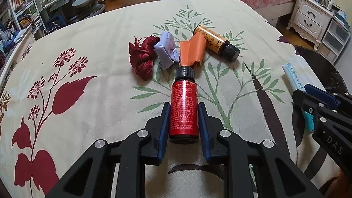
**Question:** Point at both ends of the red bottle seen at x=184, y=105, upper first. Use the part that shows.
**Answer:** x=185, y=66 and x=182, y=144

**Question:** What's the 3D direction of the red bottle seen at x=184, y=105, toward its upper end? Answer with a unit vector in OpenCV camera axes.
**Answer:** [0.07, -0.87, 0.49]

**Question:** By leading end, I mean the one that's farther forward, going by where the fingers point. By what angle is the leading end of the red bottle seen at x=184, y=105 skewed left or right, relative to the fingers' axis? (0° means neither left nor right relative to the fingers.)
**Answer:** Right by 3 degrees

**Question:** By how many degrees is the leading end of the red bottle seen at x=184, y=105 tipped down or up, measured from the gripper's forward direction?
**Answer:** Up by 34 degrees

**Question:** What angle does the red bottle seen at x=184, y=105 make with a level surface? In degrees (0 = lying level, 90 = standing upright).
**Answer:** 1 degree

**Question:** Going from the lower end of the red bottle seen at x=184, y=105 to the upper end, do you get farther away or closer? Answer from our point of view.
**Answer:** Farther away

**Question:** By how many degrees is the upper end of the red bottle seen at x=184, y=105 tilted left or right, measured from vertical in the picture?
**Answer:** Right by 2 degrees

